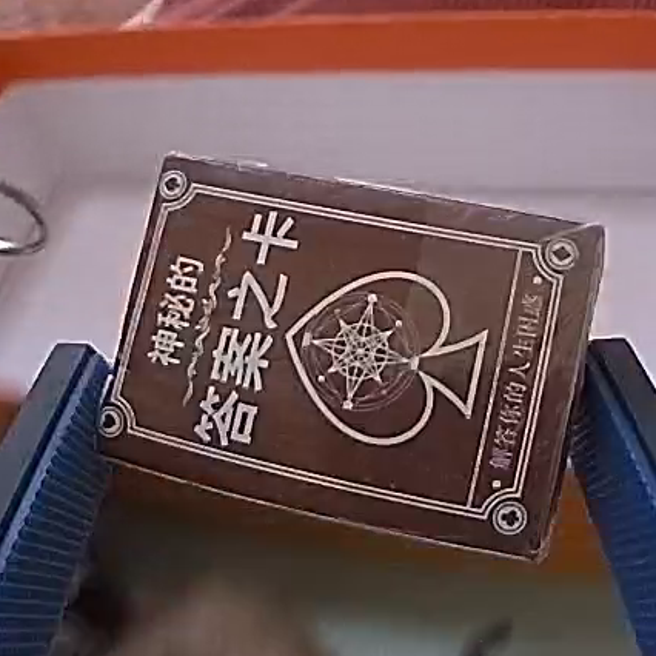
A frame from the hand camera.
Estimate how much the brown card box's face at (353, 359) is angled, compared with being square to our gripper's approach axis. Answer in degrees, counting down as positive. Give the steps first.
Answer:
Normal (right, down, forward): x=-0.26, y=-0.10, z=-0.96
Fingers: x=0.01, y=-0.46, z=0.89
Result: -33
